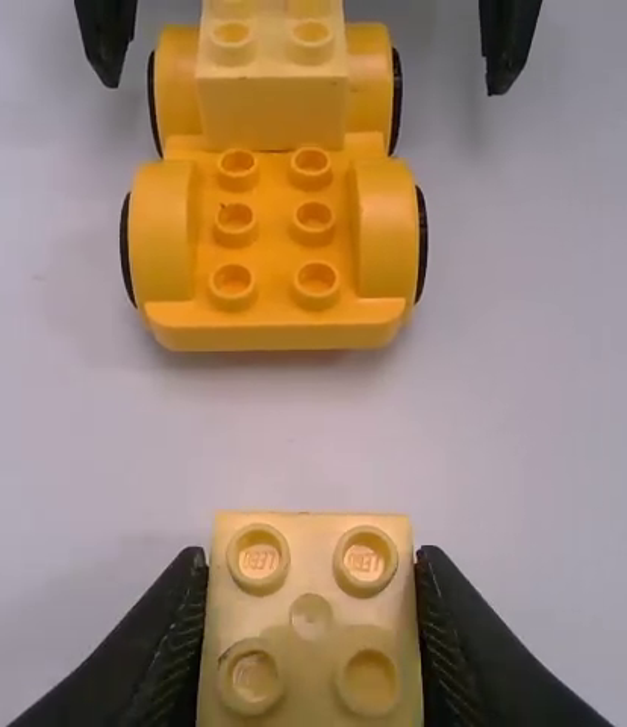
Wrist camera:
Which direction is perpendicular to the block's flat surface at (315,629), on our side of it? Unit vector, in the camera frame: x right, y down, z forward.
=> x=0.03, y=-0.52, z=-0.85
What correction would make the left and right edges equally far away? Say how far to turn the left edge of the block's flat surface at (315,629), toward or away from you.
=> turn it away from me by 2°
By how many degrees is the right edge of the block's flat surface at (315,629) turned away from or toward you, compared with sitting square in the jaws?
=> away from me by 1°
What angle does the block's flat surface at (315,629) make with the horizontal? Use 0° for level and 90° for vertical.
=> 2°
